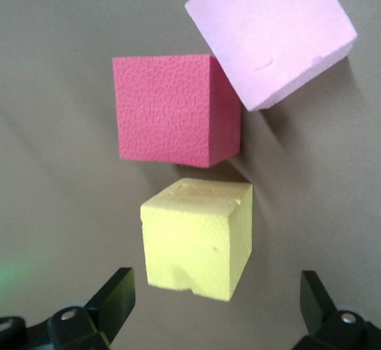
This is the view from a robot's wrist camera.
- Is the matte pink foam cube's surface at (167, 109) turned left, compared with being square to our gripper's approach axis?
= Yep.
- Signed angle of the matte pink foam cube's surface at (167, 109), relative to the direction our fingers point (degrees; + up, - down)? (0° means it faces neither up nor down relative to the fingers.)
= -9
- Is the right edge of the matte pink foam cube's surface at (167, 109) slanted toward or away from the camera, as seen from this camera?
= Toward.
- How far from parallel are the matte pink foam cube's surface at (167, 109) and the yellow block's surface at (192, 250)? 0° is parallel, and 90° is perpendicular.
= 2 deg.
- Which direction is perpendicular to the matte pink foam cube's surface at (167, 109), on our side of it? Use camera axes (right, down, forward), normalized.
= x=-0.42, y=0.23, z=-0.88
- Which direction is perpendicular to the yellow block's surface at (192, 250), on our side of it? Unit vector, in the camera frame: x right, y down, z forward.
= x=-0.40, y=0.25, z=-0.88
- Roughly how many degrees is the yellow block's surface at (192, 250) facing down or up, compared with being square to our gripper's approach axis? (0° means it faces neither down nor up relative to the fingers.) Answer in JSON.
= {"direction": "down", "degrees": 10}
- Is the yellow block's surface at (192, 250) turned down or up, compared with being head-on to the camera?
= Down.
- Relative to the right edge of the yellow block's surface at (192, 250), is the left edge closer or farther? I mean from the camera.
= Farther.
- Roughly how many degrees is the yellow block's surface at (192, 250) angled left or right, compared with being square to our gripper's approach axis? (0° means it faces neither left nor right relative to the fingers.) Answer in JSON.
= {"direction": "left", "degrees": 15}
